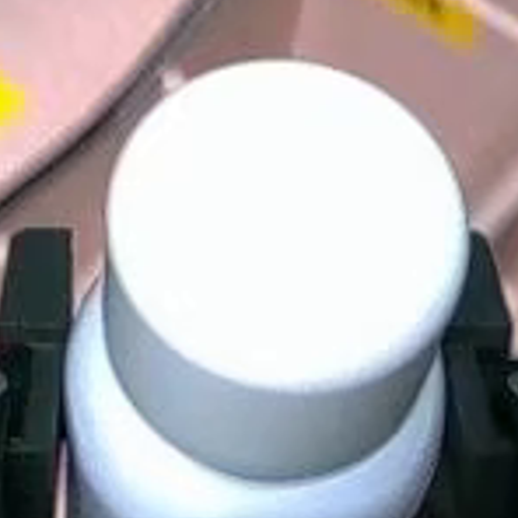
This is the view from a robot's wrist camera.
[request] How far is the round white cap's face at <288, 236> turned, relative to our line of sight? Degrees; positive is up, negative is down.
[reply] 33
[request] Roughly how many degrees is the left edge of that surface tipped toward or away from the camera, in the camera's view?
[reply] Toward the camera by 6 deg
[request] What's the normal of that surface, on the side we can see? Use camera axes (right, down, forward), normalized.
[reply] [0.07, -0.53, -0.85]
